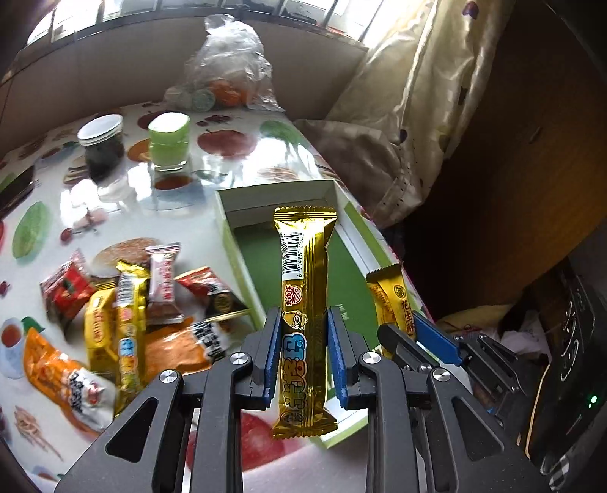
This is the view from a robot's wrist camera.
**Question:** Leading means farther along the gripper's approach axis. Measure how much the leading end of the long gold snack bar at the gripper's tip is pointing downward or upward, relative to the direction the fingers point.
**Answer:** 59° up

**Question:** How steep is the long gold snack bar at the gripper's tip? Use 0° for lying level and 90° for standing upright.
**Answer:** 18°

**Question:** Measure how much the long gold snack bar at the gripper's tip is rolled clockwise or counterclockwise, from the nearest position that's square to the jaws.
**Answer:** 1° CW

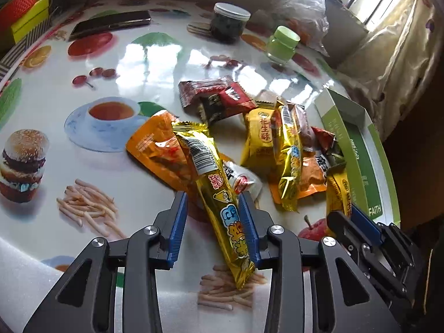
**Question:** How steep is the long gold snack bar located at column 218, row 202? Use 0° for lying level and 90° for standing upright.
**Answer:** 10°

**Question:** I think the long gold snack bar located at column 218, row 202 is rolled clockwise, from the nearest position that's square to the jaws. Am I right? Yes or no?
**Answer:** No

